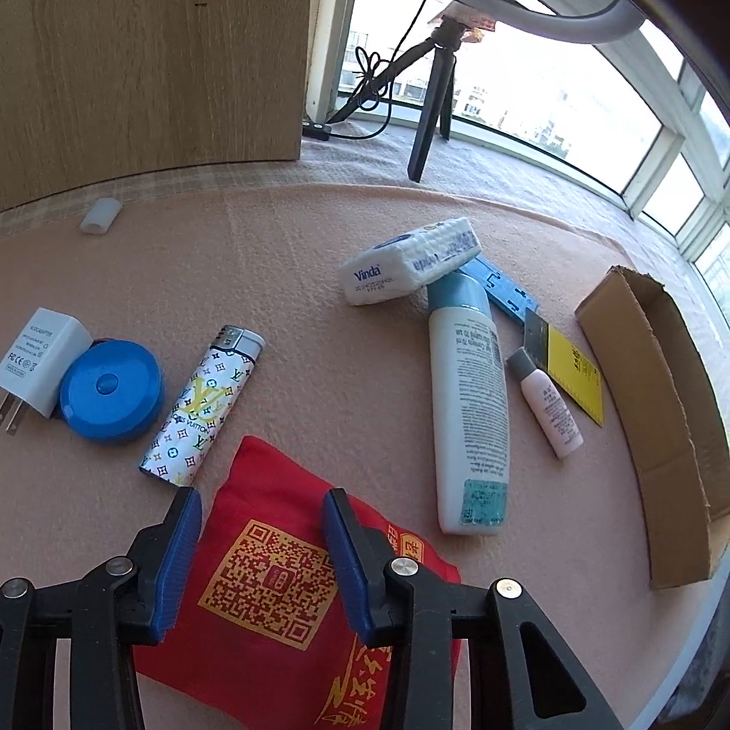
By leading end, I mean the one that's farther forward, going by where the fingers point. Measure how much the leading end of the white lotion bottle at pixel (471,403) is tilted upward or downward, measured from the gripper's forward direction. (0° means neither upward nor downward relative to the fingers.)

Up by 53 deg.

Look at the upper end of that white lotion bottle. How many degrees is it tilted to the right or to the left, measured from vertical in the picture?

Left by 4 deg.

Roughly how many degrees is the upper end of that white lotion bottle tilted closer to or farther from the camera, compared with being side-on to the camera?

Farther by 26 deg.

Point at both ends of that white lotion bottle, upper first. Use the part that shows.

(453,272) and (471,535)

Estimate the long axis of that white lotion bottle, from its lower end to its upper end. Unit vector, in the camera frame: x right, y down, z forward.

x=0.03, y=-0.87, z=0.49

